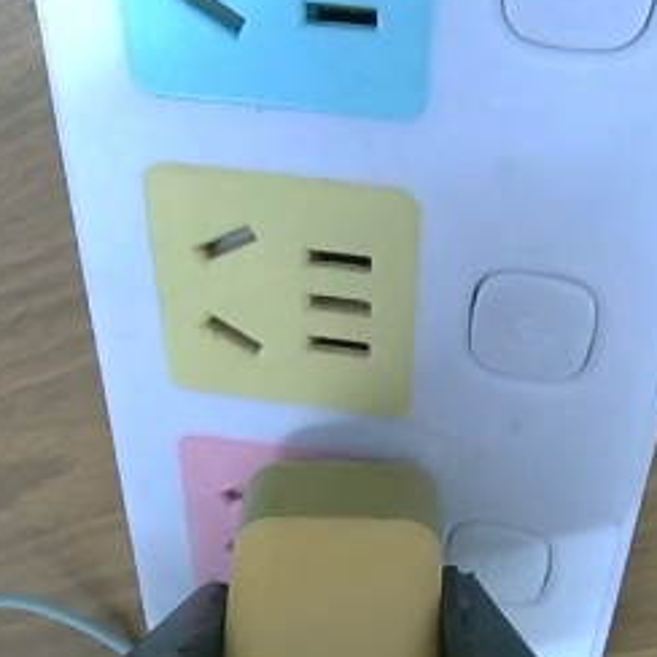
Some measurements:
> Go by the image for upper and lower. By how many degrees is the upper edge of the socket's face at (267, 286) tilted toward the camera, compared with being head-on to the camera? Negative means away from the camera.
33
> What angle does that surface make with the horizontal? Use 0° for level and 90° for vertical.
2 degrees.
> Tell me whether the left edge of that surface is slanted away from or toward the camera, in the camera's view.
Away.
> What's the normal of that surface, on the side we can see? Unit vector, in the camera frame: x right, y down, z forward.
(-0.20, 0.56, -0.80)
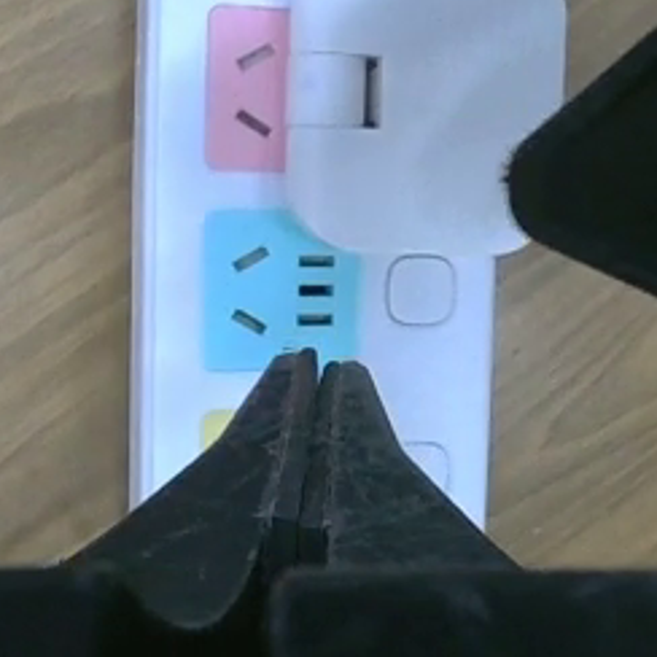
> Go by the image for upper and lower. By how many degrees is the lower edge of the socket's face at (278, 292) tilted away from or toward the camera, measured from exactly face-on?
6 degrees away.
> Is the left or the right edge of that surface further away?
Right.
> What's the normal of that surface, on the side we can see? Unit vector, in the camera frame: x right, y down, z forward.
(0.25, 0.13, -0.96)
